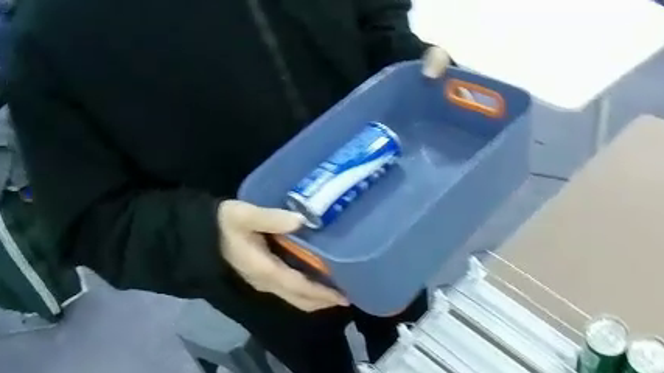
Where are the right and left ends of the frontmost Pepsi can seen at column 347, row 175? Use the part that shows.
column 395, row 134 and column 300, row 218
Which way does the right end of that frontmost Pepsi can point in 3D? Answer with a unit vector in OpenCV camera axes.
x=0.69, y=-0.64, z=0.34
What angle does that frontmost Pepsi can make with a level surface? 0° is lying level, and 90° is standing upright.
3 deg
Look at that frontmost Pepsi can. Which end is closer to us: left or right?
left
